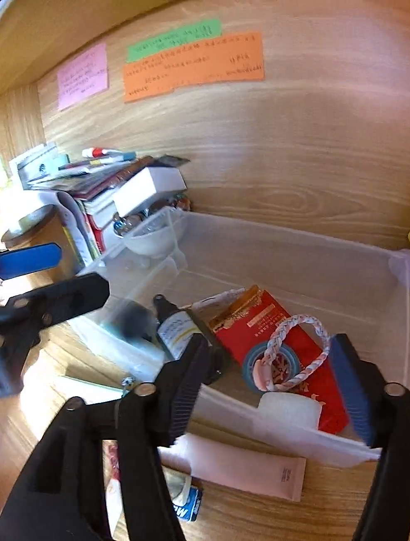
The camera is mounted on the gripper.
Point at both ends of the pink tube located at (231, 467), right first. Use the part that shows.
(303, 483) and (162, 442)
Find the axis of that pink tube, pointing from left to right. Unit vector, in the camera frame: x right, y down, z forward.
[0.91, 0.24, -0.33]
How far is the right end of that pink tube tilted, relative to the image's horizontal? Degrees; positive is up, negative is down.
-16
